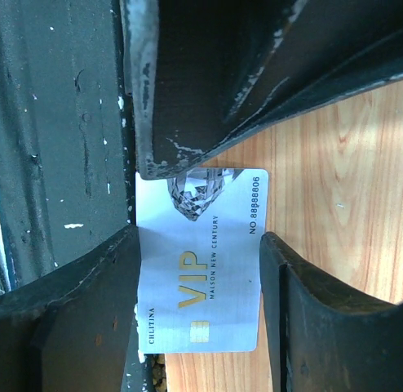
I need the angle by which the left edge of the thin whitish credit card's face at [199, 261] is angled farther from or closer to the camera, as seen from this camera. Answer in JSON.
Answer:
{"direction": "none", "degrees": 0}
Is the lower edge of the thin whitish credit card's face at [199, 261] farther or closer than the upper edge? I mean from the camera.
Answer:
farther
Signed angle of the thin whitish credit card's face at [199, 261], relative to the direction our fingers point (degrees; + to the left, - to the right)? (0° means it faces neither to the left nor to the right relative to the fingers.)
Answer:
-4
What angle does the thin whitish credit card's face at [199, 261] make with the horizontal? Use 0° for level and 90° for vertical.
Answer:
8°
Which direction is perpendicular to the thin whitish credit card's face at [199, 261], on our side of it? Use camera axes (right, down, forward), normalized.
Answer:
(0.01, 0.24, -0.97)
